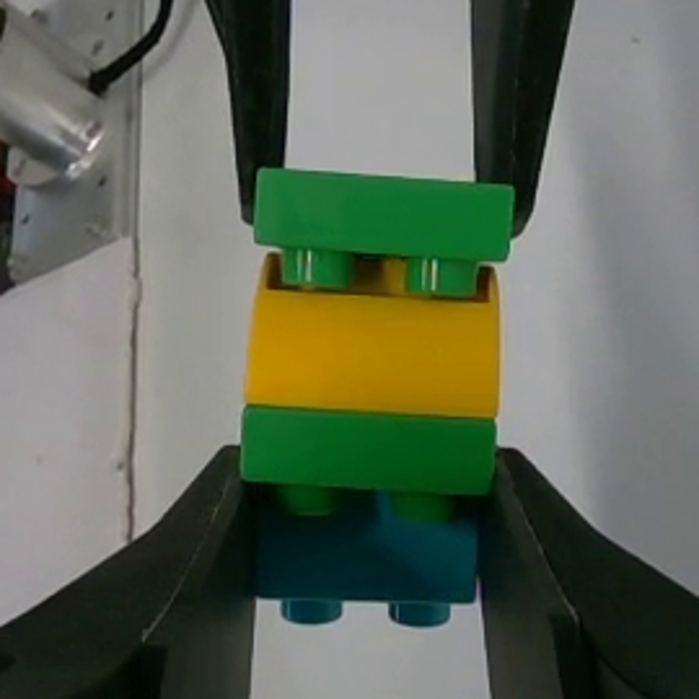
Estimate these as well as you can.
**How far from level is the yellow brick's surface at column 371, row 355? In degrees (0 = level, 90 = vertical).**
36°

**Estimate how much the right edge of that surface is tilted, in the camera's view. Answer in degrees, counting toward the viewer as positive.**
0

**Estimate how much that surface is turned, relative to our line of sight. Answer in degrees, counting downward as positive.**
-5

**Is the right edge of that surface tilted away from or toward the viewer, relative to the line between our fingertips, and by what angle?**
1° away

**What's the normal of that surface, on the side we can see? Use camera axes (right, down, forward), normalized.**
x=-0.02, y=-0.09, z=-1.00

